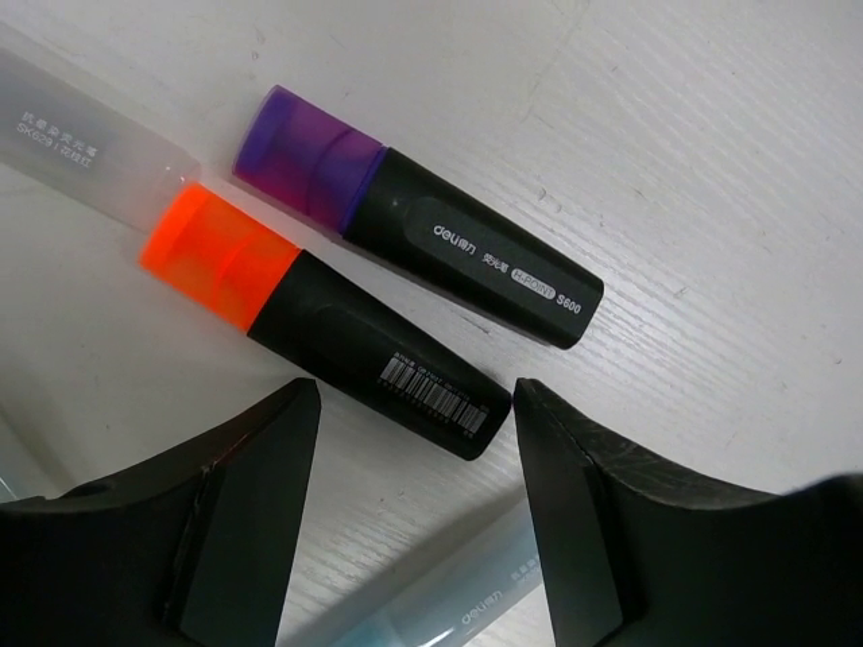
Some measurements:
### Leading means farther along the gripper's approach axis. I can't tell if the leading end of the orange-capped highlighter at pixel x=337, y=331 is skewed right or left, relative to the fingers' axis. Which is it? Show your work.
Ends: left x=165, y=213; right x=493, y=437
Axis, right to left (right, down, forward): (-0.79, -0.57, -0.21)
Fingers: (0.00, -0.77, 0.64)
Result: Left.

